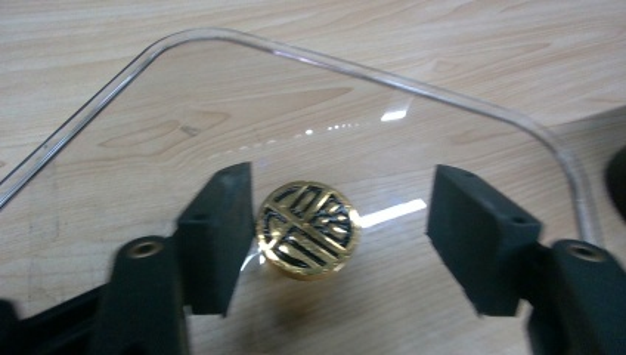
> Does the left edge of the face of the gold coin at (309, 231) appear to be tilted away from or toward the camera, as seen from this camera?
toward
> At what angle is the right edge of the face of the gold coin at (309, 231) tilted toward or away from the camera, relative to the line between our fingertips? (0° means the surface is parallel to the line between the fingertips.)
8° away
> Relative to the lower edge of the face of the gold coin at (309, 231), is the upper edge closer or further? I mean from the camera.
further
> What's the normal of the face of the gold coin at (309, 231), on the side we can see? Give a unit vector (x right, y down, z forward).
[0.15, -0.48, -0.86]
